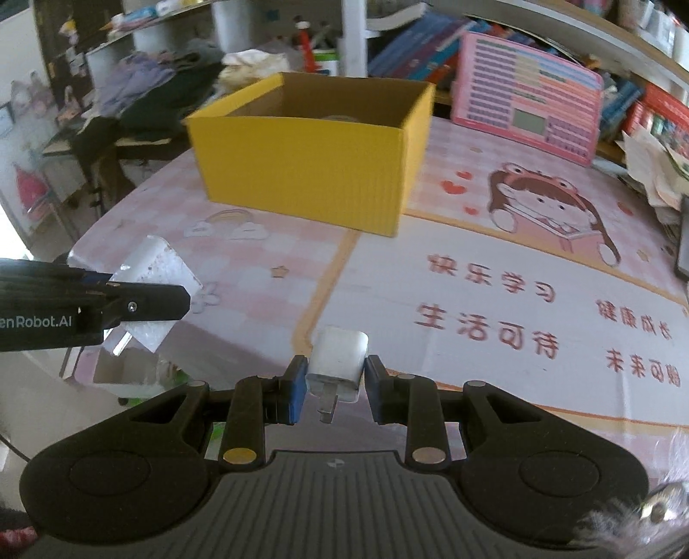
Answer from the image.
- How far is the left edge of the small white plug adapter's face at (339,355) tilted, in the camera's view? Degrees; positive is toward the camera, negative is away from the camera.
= 3
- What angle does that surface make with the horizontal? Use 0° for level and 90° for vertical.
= 3°
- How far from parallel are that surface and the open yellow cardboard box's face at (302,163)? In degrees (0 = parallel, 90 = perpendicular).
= 87°
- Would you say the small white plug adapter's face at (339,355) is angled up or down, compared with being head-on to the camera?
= Up
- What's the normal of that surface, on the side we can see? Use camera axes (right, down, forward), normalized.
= x=0.05, y=-0.67, z=-0.74
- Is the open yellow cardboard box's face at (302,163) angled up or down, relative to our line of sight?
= Down
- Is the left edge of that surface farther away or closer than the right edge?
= Farther away
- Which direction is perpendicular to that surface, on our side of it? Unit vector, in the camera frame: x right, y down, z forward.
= x=-0.34, y=0.71, z=-0.62
